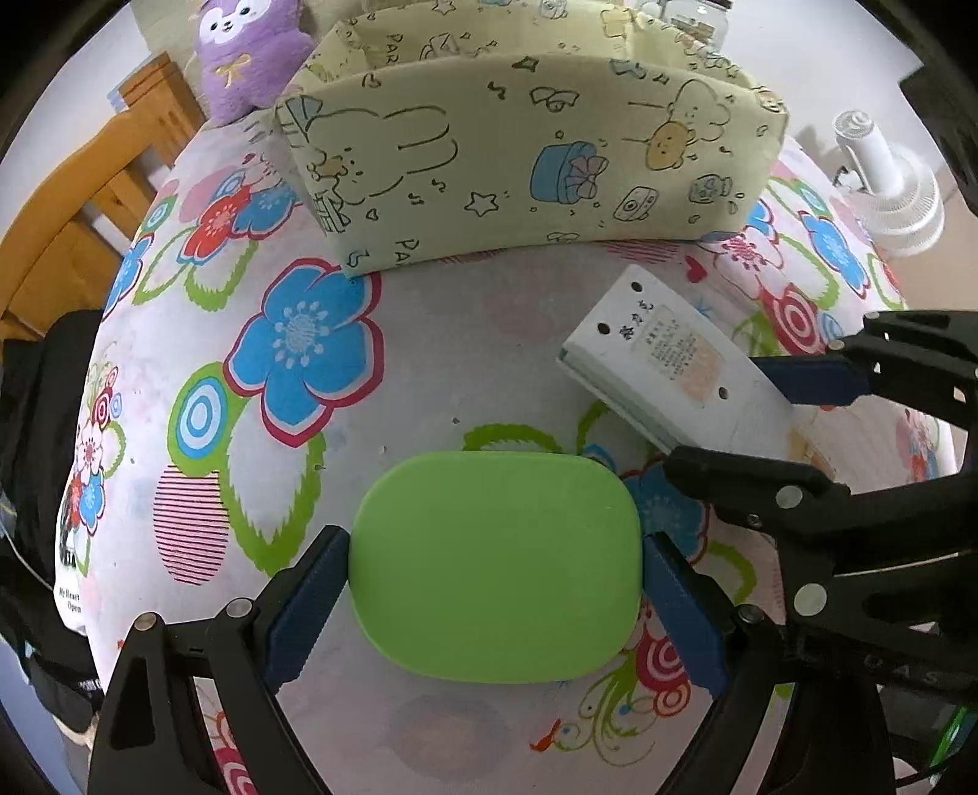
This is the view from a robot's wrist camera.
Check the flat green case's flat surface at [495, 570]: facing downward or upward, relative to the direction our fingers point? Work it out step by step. Normal (right, down, forward): (-0.02, -0.38, -0.92)
Fingers: (0.00, -0.19, 0.98)
Result: upward
